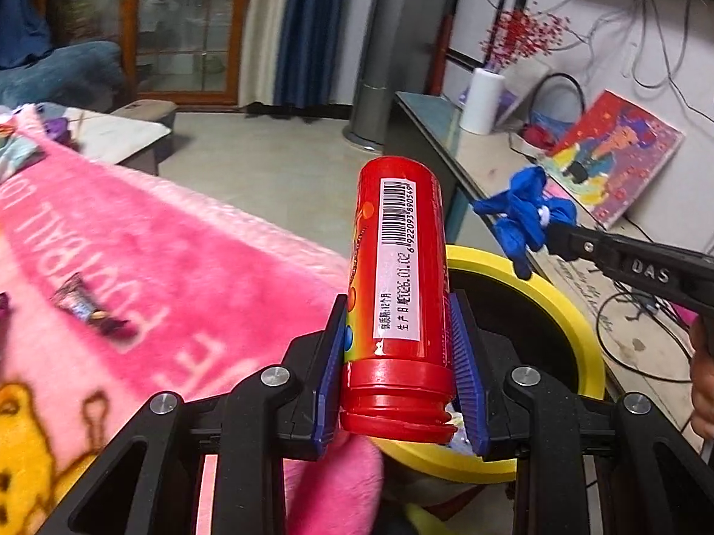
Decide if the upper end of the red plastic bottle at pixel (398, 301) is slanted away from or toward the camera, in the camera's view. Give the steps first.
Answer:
Ends: upper (399, 156); lower (396, 444)
Axis, lower to upper (right, down, forward): [0.07, -0.87, 0.49]
Result: Away
